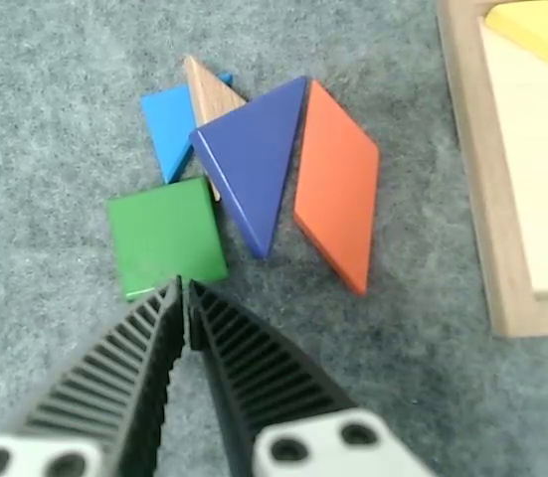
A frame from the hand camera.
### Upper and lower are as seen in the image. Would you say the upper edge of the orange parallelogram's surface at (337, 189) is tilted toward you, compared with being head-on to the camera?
no

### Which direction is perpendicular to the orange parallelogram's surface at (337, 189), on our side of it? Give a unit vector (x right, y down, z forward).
(0.02, -0.21, -0.98)

